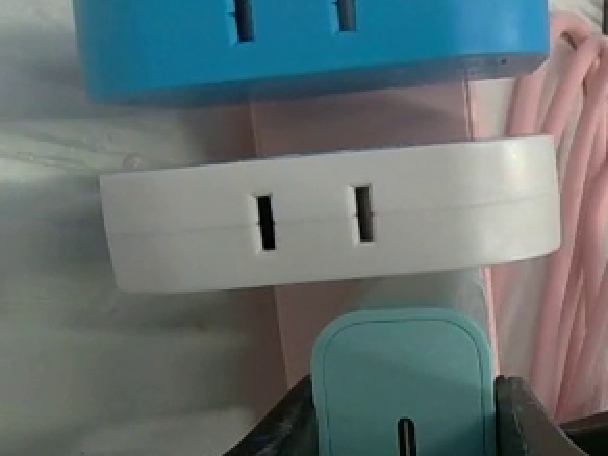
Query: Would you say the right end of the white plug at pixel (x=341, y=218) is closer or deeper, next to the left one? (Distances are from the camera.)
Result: Closer.
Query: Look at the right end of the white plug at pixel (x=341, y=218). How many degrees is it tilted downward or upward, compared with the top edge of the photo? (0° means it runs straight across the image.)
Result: 6 degrees up.
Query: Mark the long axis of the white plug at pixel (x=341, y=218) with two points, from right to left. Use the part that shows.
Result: (x=559, y=195) and (x=107, y=243)
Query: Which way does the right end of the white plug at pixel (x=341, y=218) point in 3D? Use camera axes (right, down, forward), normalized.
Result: [0.97, -0.11, -0.22]
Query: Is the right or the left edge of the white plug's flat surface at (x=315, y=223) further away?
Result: Left.
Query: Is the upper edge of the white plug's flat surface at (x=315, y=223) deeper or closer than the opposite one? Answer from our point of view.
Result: Closer.
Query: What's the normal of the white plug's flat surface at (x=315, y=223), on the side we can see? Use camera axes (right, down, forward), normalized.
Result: [-0.21, 0.18, -0.96]
